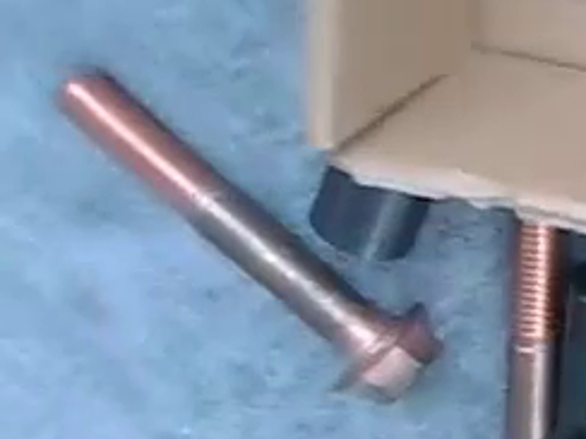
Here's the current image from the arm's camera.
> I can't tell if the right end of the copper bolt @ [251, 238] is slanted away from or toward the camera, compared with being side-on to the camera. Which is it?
Toward.
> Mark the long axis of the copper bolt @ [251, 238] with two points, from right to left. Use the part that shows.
[415, 378] and [68, 81]
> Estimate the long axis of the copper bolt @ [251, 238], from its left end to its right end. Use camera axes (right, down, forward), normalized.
x=0.72, y=0.69, z=-0.14
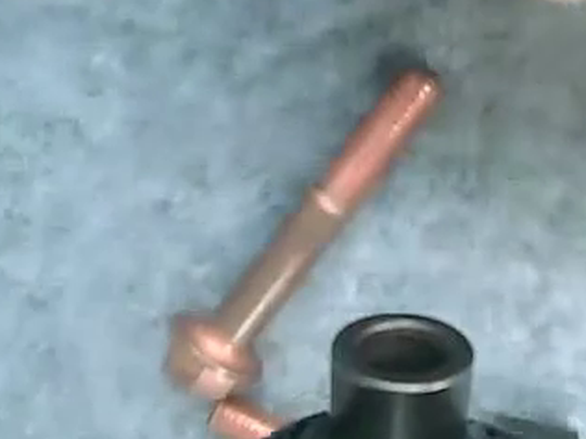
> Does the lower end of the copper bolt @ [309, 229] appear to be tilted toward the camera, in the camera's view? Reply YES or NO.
NO
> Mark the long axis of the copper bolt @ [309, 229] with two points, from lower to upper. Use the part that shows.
[186, 389] and [429, 73]
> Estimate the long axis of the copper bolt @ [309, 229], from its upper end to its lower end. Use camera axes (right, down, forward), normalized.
x=-0.58, y=0.78, z=0.24
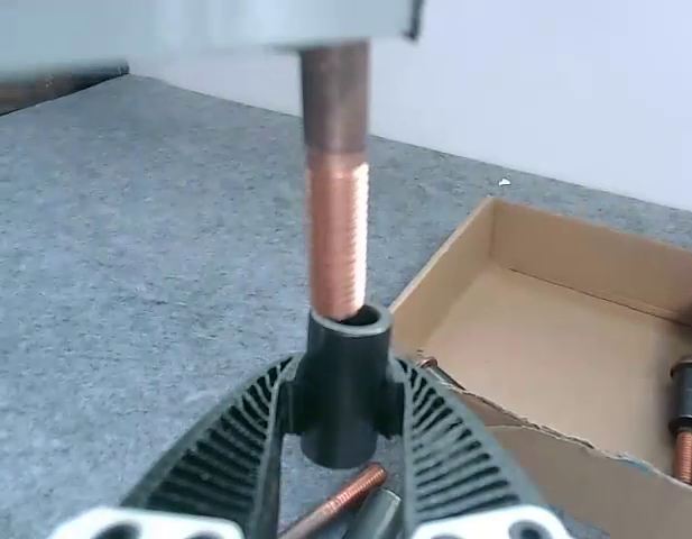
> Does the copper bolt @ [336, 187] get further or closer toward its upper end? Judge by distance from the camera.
Closer.
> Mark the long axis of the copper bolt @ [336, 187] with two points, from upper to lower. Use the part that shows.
[333, 41] and [338, 319]
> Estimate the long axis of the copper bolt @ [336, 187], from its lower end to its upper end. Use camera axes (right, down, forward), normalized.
x=-0.01, y=-0.82, z=-0.57
